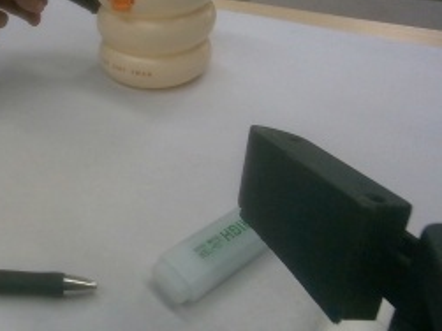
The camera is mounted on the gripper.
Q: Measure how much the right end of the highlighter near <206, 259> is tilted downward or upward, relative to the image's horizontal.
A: 36 degrees upward.
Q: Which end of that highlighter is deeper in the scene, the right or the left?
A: The right end.
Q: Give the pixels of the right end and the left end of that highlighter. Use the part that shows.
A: <252, 225> and <161, 292>
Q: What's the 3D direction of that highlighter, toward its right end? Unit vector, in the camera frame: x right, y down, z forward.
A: [0.68, -0.45, 0.58]
